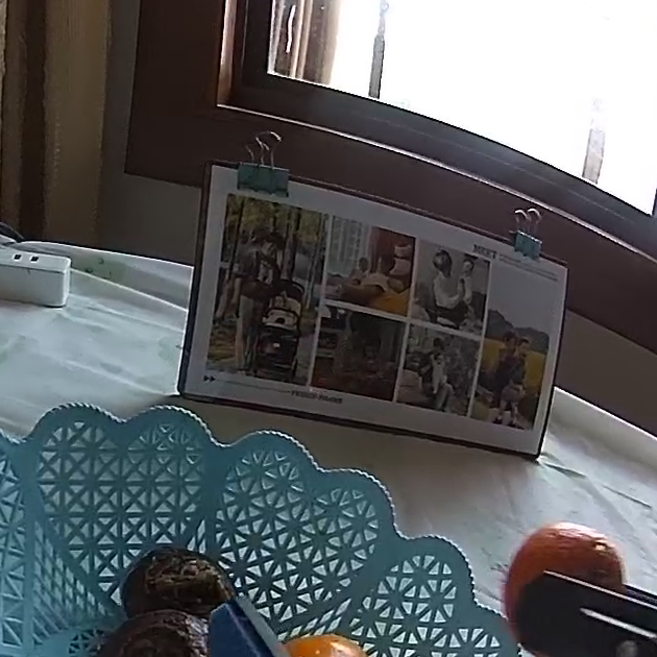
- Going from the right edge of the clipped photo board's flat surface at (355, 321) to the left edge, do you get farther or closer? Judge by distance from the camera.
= closer
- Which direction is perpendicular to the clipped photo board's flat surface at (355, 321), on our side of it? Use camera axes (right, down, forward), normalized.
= (0.37, 0.07, -0.93)
